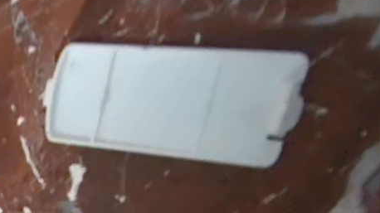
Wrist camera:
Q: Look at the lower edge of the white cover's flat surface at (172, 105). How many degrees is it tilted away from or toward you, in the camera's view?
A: 5 degrees toward me
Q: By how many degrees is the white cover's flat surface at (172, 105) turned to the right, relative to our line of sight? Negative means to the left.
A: -7
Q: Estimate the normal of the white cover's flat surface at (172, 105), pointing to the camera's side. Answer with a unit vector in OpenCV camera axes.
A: [-0.09, -0.08, -0.99]
